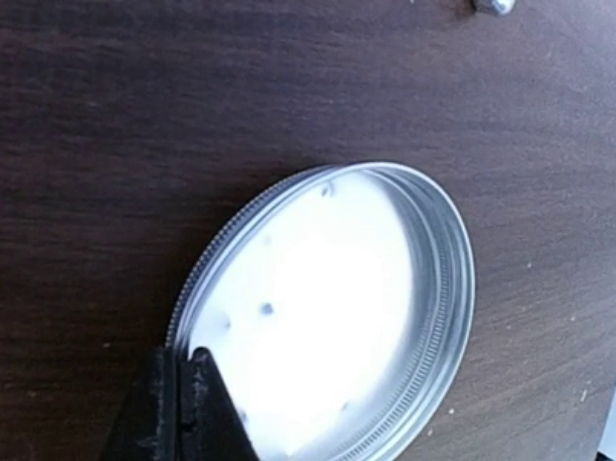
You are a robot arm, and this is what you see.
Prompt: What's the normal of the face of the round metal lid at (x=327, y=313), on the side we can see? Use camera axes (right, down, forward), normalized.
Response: [0.61, 0.19, -0.77]

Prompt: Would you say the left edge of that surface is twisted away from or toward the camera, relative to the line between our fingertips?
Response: toward

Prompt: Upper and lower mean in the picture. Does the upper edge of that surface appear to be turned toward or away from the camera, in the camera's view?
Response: toward

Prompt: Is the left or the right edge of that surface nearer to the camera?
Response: left

